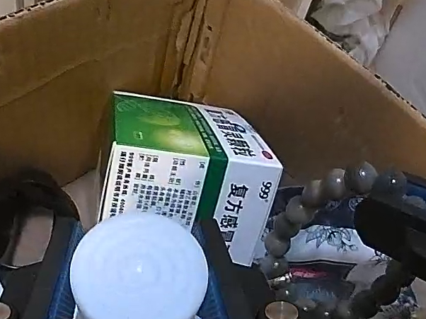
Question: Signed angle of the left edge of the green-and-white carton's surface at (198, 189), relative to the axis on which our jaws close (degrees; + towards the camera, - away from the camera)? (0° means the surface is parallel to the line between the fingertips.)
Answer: 1

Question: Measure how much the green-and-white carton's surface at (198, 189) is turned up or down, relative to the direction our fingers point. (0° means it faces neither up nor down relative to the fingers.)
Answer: 1 degree down.

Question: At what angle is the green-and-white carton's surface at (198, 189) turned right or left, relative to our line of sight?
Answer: 11 degrees right.

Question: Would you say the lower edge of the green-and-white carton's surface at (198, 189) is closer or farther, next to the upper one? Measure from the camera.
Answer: Farther.

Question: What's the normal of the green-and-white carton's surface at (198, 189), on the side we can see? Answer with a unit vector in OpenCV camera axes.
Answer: (0.20, 0.37, -0.91)

